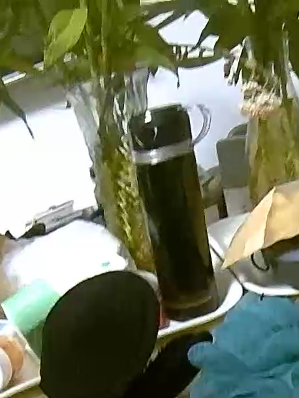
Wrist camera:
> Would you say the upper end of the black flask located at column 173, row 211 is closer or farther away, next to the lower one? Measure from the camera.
Closer.
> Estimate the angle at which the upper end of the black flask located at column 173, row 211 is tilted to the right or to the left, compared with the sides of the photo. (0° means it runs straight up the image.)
To the left by 9 degrees.
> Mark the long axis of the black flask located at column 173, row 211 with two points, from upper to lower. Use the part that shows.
column 159, row 106 and column 192, row 318
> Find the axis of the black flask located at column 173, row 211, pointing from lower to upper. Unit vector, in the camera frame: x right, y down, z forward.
x=-0.19, y=-0.95, z=-0.24
